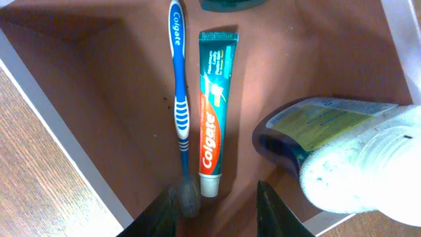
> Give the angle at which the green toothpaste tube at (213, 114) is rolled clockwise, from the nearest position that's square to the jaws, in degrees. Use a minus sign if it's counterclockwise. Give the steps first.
Ends: upper (217, 31); lower (209, 197)
Axis, lower to upper (right, down, forward): (0.05, -1.00, -0.04)
Fingers: (0.00, -0.42, 0.91)
Result: 2
